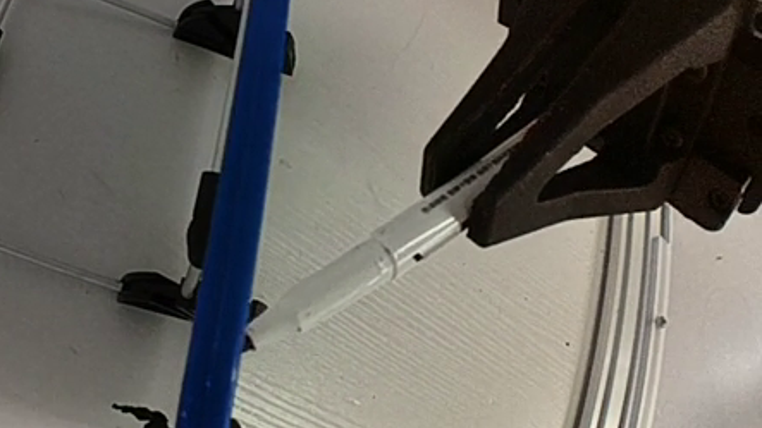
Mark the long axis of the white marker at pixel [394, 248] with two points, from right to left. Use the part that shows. [526, 141] and [254, 345]
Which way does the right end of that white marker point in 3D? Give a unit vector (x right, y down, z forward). [0.76, -0.54, 0.36]
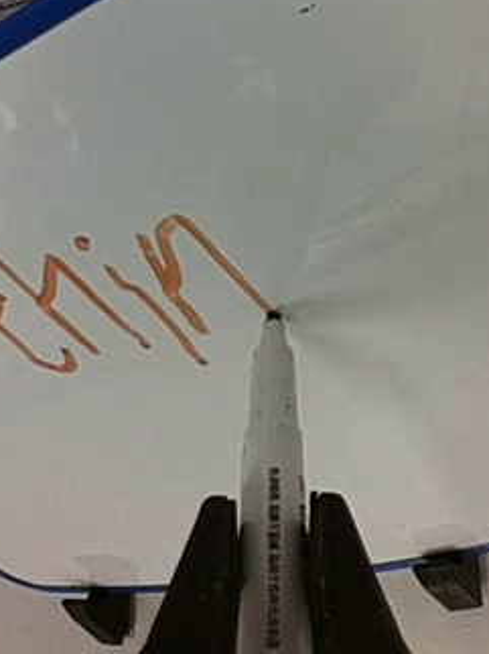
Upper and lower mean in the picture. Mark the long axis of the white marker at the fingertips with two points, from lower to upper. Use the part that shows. [271, 653] and [276, 313]
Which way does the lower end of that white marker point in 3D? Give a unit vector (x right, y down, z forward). [-0.05, 0.42, -0.90]
